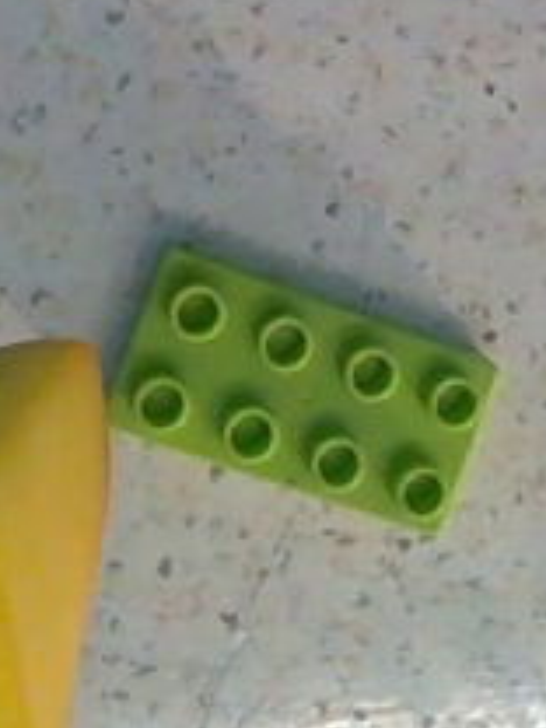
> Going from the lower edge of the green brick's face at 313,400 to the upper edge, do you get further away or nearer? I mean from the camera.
Nearer
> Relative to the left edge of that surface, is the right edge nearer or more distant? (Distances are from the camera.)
More distant
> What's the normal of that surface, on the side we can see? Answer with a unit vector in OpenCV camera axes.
x=0.13, y=0.19, z=-0.97
